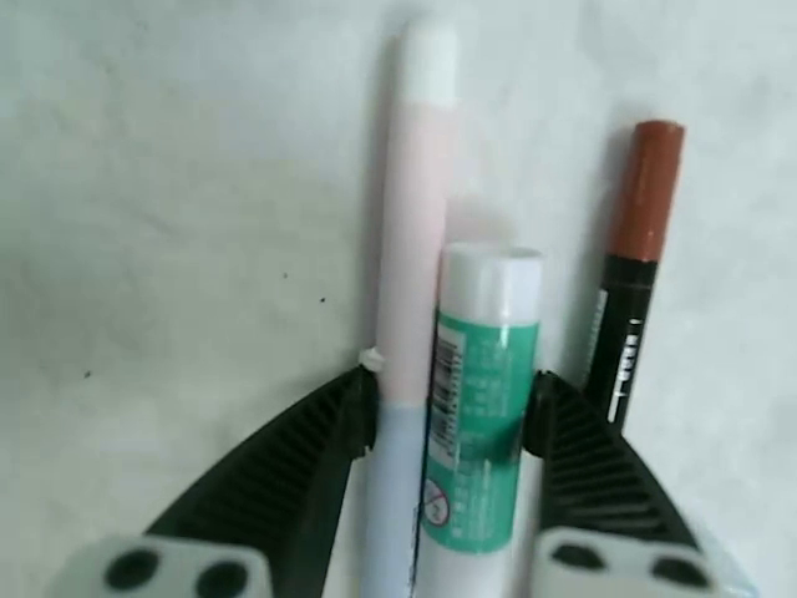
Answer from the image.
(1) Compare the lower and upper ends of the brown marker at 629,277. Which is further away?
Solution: Lower.
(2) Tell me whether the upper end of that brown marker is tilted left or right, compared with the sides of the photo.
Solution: Right.
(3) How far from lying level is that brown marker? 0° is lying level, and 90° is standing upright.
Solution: 1°.
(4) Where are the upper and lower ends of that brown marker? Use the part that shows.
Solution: 660,120 and 601,424
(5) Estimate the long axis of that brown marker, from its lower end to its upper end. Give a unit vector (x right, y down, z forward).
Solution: x=0.07, y=-0.95, z=-0.29
